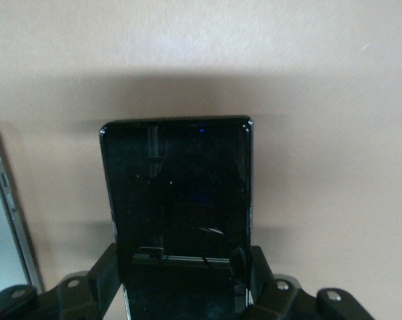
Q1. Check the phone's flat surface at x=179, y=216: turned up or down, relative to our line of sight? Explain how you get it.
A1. Normal (right, down, forward): x=-0.09, y=0.27, z=-0.96
Result: down

